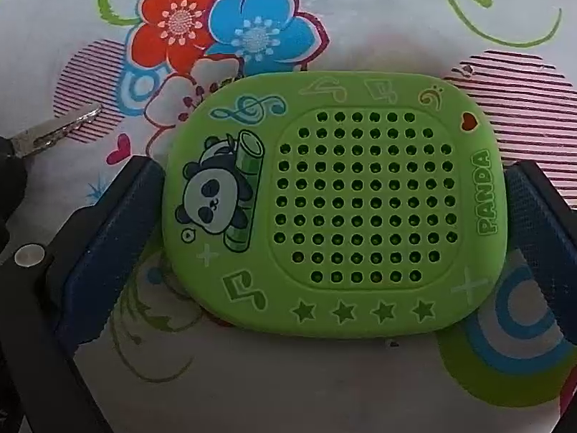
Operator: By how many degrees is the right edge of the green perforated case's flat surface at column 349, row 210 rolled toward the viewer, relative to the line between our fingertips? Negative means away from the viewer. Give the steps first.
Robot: Normal (right, down, forward): x=-0.10, y=-0.22, z=-0.97
Line between the fingertips: x=0.99, y=0.02, z=-0.10
Result: 0
